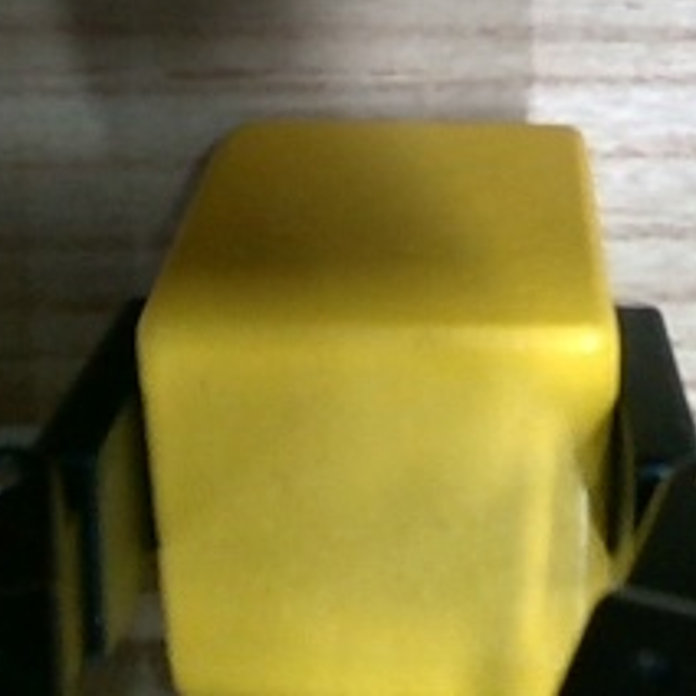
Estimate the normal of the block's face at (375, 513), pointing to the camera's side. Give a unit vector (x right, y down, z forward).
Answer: [-0.11, 0.51, -0.85]
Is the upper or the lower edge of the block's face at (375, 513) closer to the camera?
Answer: the upper edge
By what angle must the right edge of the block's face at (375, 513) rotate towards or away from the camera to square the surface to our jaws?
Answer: turn it 1° away from the camera
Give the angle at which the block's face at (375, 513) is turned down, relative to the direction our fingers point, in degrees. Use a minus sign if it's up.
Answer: 5
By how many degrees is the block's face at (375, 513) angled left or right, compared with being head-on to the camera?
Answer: 6° left
